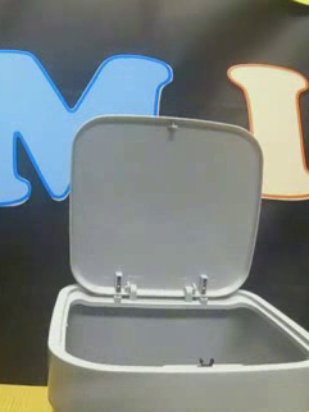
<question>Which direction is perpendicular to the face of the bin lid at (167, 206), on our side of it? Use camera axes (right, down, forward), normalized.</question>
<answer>[0.26, 0.16, -0.95]</answer>
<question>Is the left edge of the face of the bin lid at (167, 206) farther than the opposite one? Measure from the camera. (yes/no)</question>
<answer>no</answer>
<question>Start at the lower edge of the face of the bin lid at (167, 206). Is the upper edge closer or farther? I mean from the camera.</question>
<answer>closer</answer>
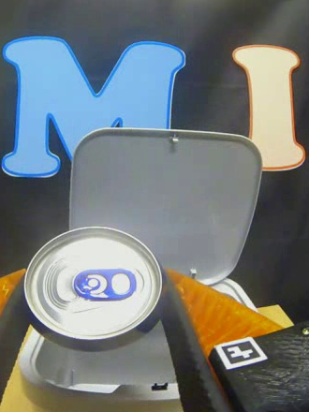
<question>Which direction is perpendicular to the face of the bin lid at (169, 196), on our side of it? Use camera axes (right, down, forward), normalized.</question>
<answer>[0.18, 0.38, -0.91]</answer>
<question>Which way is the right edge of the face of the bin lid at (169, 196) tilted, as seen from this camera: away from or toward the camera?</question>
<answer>away</answer>
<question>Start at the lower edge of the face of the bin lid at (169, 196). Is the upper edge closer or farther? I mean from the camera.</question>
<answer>closer</answer>
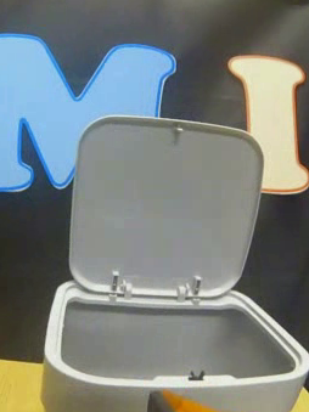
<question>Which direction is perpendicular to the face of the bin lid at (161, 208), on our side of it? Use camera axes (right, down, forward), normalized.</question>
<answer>[0.26, 0.24, -0.94]</answer>
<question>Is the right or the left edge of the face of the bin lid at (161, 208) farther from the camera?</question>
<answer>right</answer>
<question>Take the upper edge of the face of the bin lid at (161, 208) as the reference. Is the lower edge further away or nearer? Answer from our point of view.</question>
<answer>further away</answer>
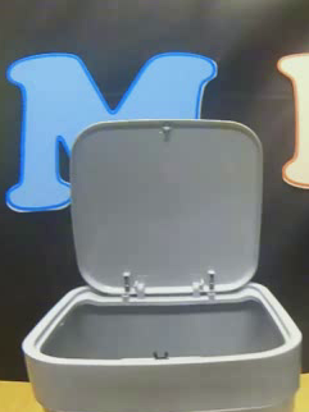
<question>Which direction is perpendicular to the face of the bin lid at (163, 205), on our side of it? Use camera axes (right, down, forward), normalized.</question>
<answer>[0.03, 0.17, -0.99]</answer>
